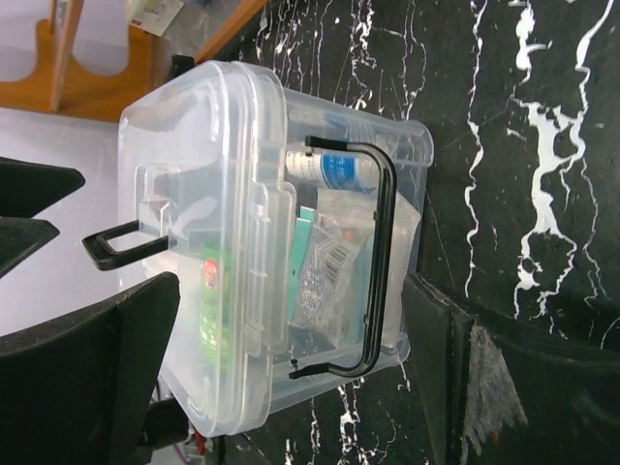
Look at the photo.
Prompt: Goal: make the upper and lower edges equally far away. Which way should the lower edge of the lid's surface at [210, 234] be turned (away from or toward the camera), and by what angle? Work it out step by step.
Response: Normal (right, down, forward): x=-0.77, y=0.02, z=-0.63
Result: turn it toward the camera by 4 degrees

